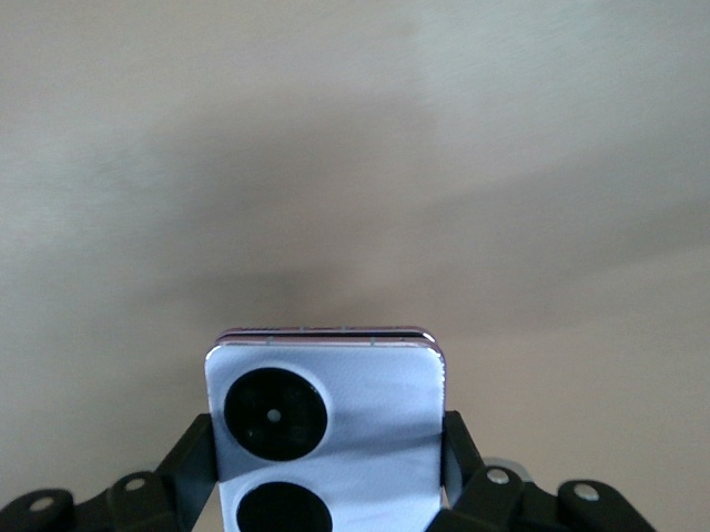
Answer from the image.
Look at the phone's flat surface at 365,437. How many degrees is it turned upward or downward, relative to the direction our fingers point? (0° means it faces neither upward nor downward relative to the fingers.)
4° downward

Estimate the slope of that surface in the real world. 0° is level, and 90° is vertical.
10°

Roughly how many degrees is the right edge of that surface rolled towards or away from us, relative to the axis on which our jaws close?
3° towards us

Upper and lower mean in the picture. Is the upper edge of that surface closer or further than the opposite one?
Closer

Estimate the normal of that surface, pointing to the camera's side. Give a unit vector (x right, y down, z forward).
x=-0.04, y=0.19, z=-0.98

